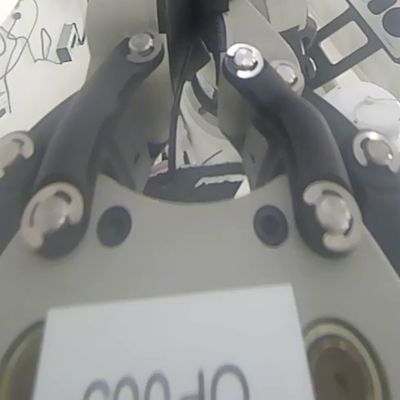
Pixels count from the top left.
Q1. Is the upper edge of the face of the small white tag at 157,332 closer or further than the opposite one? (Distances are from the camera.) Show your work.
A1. Normal (right, down, forward): x=0.00, y=-0.44, z=-0.90
Result: Further

